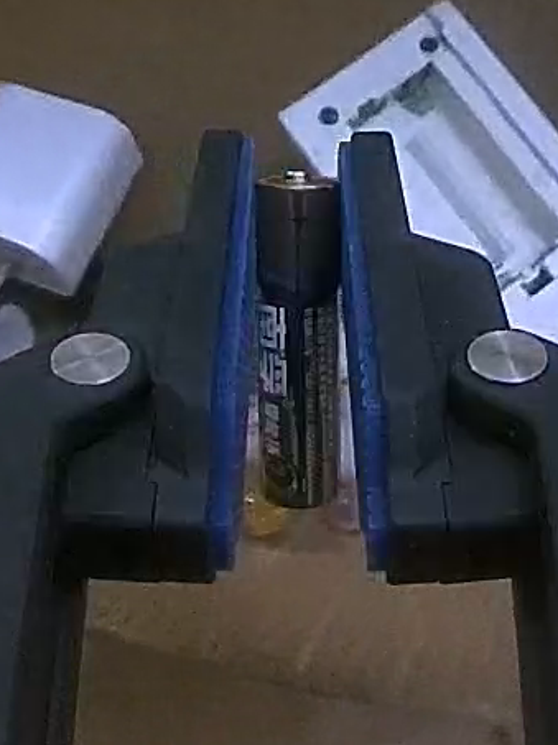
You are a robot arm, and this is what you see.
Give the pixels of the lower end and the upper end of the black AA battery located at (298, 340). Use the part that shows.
(297, 509) and (300, 170)
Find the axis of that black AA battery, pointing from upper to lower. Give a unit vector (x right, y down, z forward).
(0.00, 0.93, 0.36)
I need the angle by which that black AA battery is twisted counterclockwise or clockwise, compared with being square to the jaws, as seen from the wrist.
0°
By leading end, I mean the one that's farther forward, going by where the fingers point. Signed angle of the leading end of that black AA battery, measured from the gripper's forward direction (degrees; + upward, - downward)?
70
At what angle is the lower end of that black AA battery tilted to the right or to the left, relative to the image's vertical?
0°
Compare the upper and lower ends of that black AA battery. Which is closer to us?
upper
